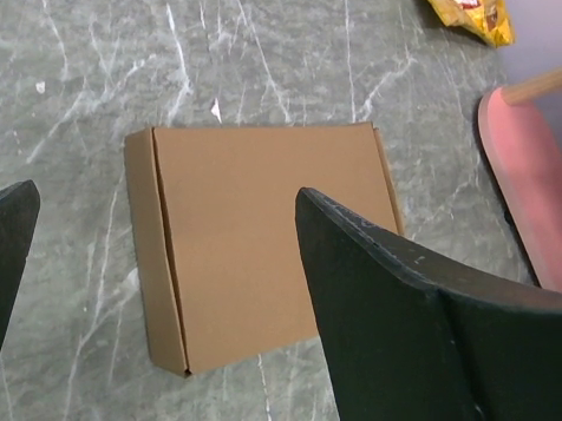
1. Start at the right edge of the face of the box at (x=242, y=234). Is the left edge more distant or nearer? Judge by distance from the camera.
nearer
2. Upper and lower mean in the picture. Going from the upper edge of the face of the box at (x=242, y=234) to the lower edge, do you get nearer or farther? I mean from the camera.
nearer
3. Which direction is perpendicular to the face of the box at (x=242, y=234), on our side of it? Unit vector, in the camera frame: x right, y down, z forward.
[0.61, -0.16, -0.77]
